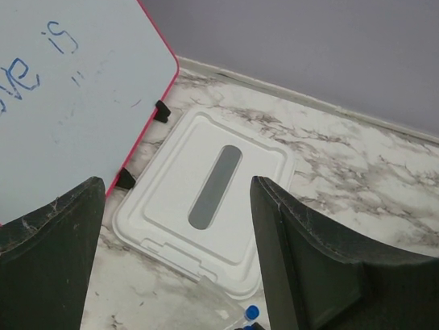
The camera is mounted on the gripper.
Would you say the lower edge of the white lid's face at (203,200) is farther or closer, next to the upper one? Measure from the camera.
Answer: Closer.
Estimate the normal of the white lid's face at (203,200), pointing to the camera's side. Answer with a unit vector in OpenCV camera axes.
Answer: [0.26, -0.57, -0.78]
